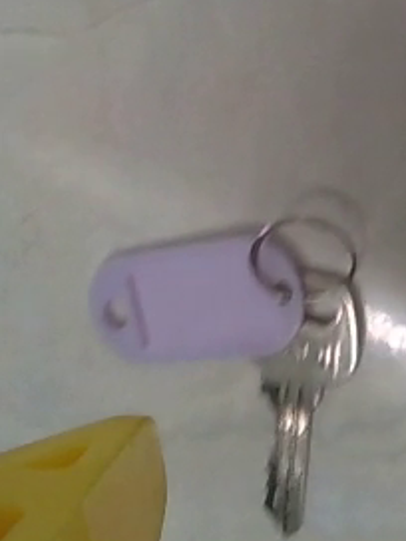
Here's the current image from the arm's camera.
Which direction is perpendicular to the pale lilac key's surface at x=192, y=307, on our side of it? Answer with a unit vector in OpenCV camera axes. x=-0.54, y=0.27, z=-0.80
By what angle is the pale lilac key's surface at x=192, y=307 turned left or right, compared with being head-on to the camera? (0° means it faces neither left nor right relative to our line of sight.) 35° left.
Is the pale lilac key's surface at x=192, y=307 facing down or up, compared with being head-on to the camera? Down.
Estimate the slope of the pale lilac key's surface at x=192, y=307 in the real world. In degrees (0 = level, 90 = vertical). 0°.
